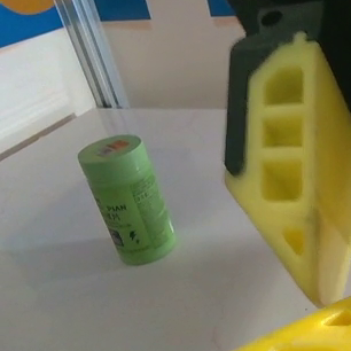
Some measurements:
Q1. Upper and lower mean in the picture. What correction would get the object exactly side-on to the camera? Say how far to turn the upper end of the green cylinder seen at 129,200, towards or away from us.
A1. Turn it away from us by 27°.

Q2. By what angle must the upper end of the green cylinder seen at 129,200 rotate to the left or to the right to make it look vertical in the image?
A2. Turn it right by 19°.

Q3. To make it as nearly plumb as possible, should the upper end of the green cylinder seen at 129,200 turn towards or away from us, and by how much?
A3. Turn it towards us by 1°.

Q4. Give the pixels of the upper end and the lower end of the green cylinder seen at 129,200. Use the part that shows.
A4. 108,137 and 151,262

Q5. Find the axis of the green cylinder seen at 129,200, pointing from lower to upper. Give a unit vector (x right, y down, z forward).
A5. (-0.23, -0.87, -0.43)

